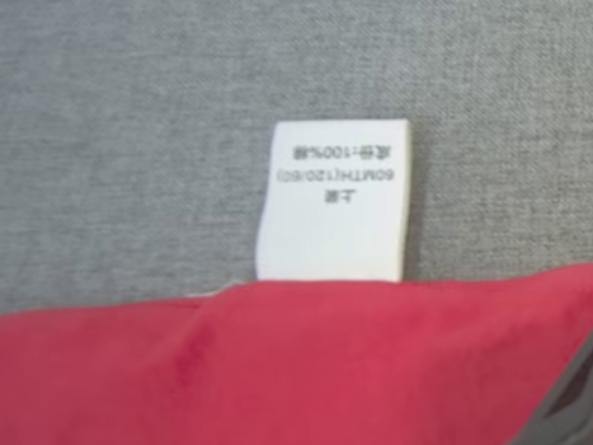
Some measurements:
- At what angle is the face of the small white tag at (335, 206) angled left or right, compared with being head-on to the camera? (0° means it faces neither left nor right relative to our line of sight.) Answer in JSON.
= {"direction": "left", "degrees": 32}
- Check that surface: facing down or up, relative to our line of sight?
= Up.
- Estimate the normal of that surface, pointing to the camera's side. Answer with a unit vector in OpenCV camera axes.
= [-0.52, -0.38, -0.76]
